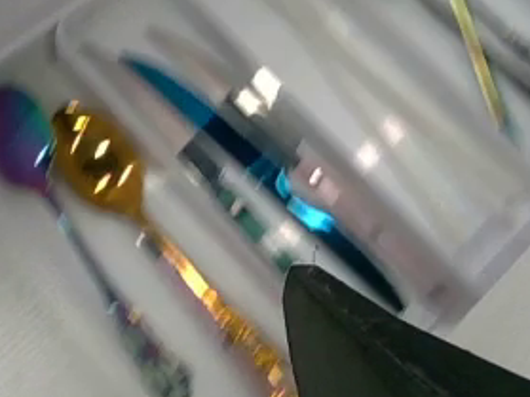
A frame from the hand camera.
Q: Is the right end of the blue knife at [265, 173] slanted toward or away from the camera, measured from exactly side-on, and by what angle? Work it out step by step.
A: Ends: right [406, 305]; left [129, 47]
Axis, left to right (right, down, forward): x=0.73, y=0.69, z=-0.02
Result: Toward the camera by 2°
